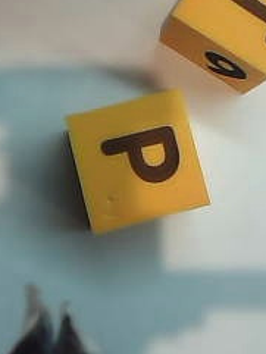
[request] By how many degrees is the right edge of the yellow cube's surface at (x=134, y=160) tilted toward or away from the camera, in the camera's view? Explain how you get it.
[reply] Normal (right, down, forward): (0.07, -0.02, -1.00)
Result: away by 4 degrees
